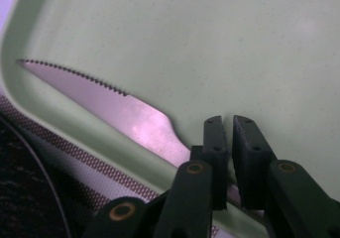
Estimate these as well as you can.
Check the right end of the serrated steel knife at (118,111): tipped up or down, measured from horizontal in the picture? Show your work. Ends: right (191,154); left (22,54)
Result: down
